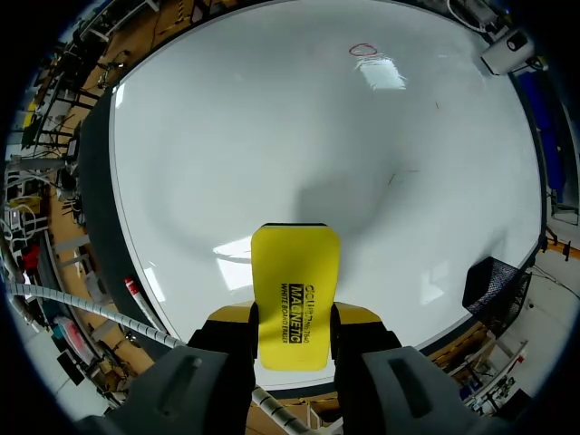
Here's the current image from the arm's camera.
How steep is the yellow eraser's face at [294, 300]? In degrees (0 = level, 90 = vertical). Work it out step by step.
Normal (right, down, forward): [-0.06, 0.07, -1.00]
Up: [-0.05, 0.12, -0.99]
Result: 3°.

